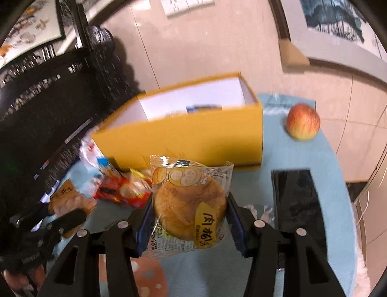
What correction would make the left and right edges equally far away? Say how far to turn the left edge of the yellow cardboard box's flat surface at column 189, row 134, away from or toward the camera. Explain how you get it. Normal (right, down, forward): (-0.18, 0.65, -0.74)
Result: turn it 14° toward the camera
